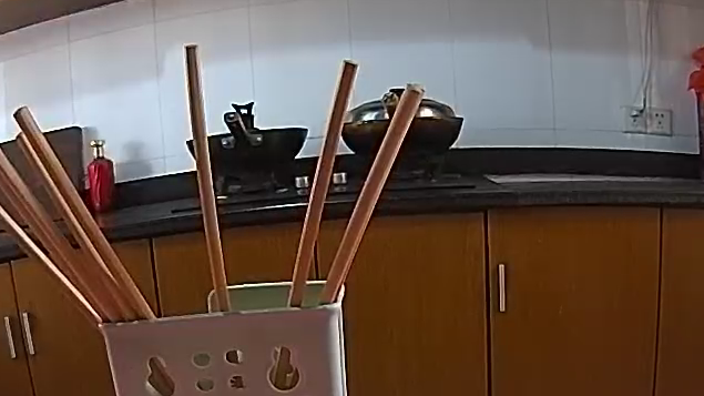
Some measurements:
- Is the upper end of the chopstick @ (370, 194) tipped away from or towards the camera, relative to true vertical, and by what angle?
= towards by 16°
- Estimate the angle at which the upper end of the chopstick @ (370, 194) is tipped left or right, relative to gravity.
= right by 25°
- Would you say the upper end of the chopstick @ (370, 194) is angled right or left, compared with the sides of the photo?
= right
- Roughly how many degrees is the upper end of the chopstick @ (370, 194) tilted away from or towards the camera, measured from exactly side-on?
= towards by 17°
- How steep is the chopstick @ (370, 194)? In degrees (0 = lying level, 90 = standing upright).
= 62°
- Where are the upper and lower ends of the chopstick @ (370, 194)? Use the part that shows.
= (417, 86) and (325, 303)
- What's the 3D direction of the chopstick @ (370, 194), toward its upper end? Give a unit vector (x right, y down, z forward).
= x=0.35, y=-0.89, z=-0.31
